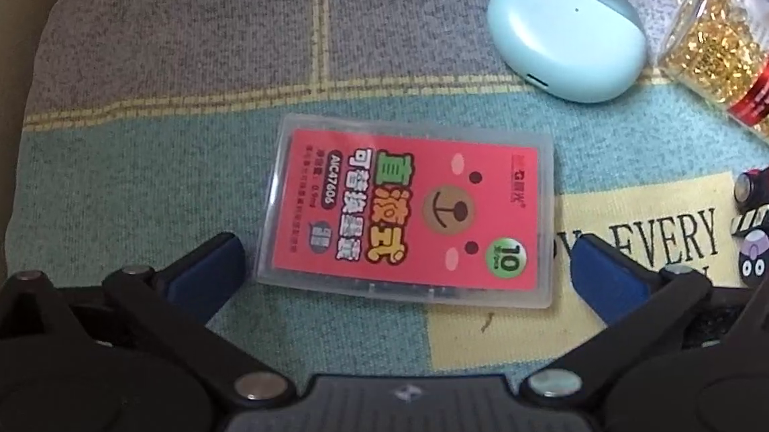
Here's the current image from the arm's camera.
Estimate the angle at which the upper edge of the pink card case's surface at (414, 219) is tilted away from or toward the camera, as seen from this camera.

away from the camera by 13 deg

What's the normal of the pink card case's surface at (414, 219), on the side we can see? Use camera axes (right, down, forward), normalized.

x=-0.03, y=-0.22, z=-0.97

